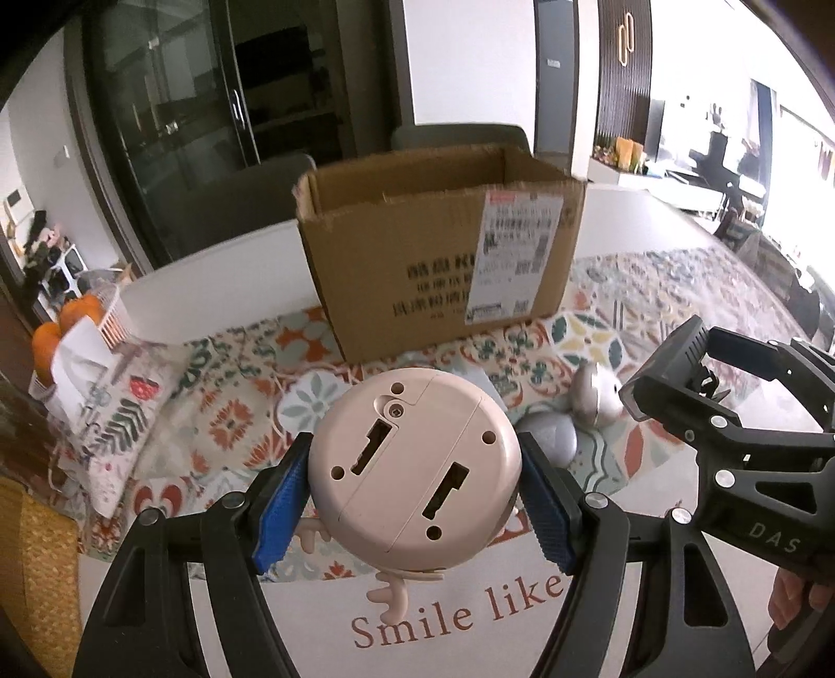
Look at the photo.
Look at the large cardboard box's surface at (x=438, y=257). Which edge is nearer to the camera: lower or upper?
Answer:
upper
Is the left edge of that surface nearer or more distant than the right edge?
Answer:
nearer
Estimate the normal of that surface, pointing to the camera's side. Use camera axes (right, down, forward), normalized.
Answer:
(0.28, 0.69, -0.67)
